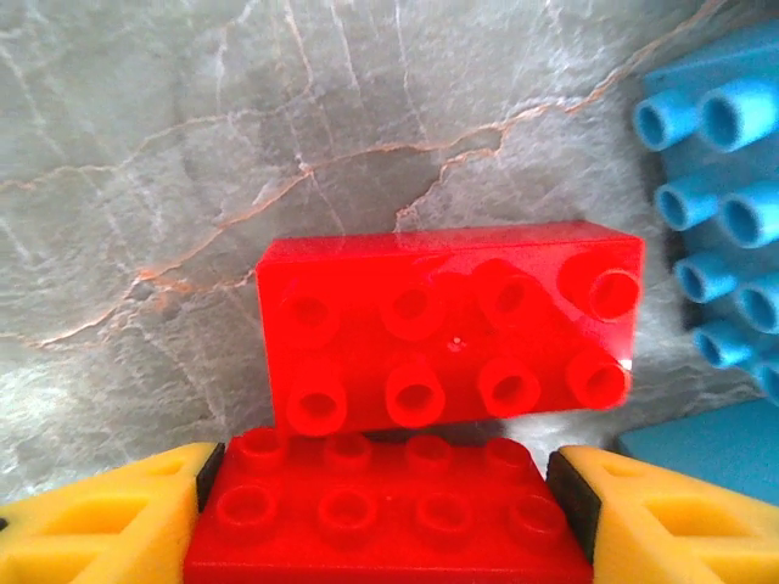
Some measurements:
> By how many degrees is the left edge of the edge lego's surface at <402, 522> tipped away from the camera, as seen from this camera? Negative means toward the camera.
-6
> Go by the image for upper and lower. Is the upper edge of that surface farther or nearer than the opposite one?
Farther.
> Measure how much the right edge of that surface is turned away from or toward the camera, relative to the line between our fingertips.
5° away.
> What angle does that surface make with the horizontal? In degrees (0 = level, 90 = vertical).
83°.
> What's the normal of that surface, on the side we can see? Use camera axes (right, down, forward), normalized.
(0.07, -0.92, -0.40)
